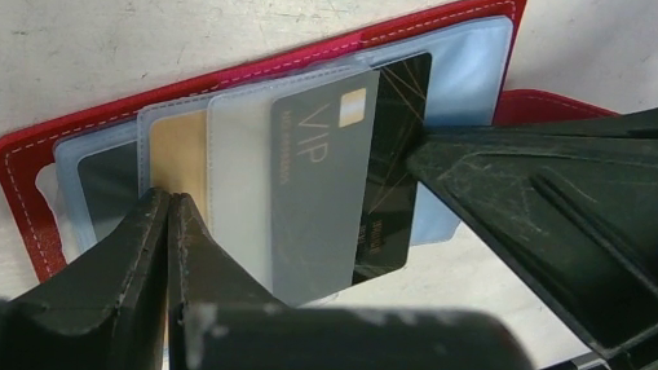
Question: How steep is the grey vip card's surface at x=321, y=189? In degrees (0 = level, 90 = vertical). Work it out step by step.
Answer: Normal (right, down, forward): x=0.54, y=0.54, z=-0.65
Up: x=0.54, y=0.62, z=-0.57
Result: 6 deg

